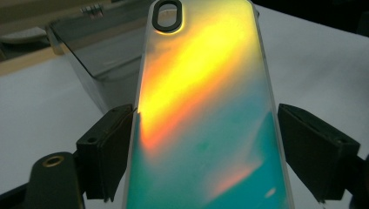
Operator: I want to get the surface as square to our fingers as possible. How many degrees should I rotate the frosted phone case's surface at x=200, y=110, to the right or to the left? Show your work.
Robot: Normal (right, down, forward): [-0.06, -0.41, -0.91]
Fingers: [0.00, -0.30, 0.95]
Result: Turn it 5° right.
